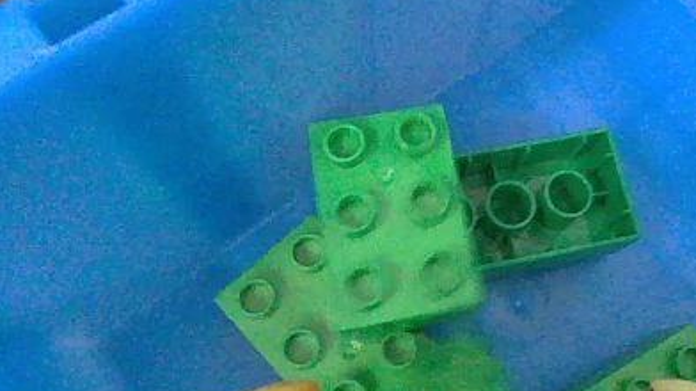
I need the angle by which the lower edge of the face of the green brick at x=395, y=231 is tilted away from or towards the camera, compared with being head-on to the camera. 9° towards the camera
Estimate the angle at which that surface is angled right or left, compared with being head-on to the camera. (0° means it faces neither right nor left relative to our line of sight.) 3° left
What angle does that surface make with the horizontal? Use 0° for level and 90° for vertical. 5°
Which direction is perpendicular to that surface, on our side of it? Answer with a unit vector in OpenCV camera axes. x=-0.11, y=-0.21, z=-0.97
